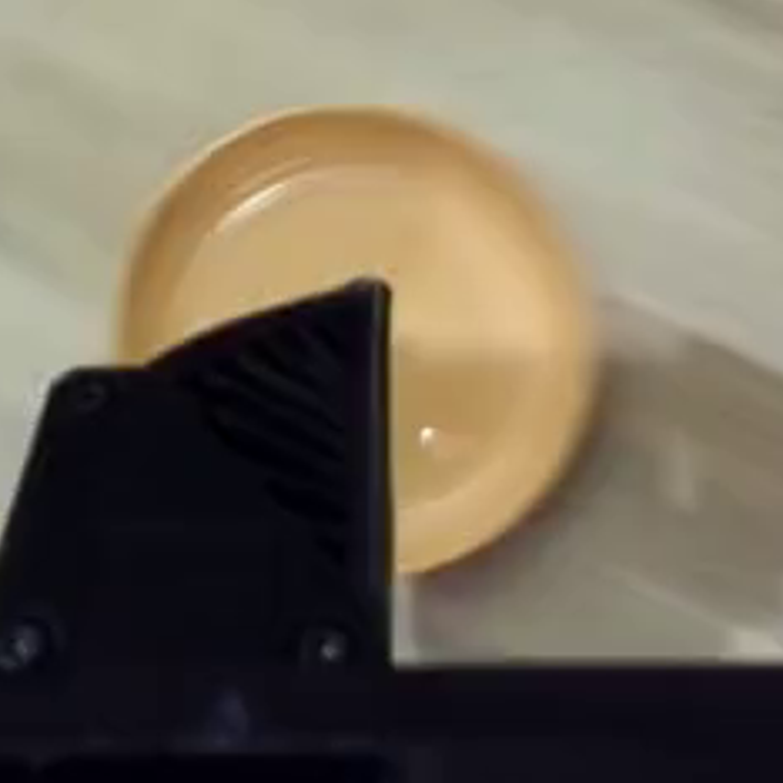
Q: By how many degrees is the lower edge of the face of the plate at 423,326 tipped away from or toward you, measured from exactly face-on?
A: 9 deg toward
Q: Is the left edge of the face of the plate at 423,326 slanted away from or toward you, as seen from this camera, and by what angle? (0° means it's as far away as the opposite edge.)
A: 4 deg away
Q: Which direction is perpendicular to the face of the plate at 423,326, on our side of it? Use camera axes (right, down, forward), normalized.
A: [-0.09, -0.11, -0.99]
